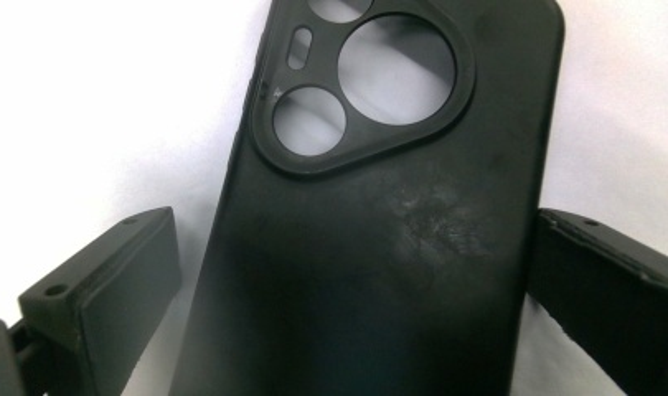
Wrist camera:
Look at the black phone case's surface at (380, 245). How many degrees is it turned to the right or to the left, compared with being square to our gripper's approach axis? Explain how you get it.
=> Normal (right, down, forward): [0.05, -0.09, -1.00]
Fingers: [-0.05, -0.31, 0.95]
Result: 0°
